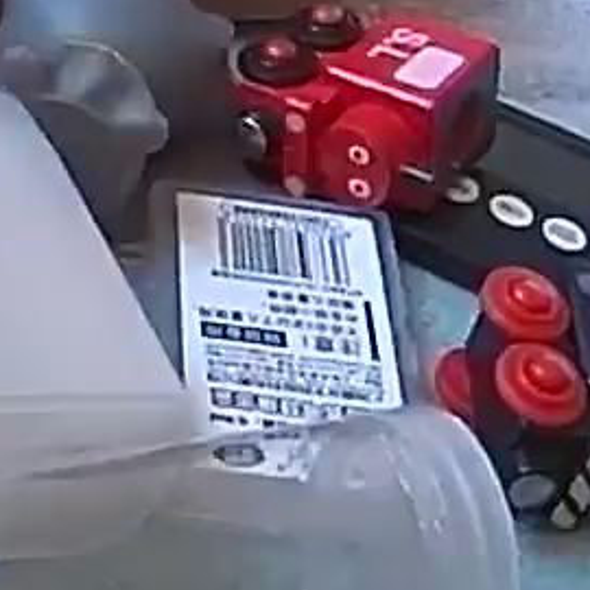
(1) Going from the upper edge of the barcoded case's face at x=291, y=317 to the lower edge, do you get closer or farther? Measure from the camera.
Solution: closer
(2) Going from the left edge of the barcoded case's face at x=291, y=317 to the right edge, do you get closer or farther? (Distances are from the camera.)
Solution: farther
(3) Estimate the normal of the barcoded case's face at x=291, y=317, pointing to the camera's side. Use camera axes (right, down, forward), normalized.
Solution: (0.26, -0.72, -0.64)
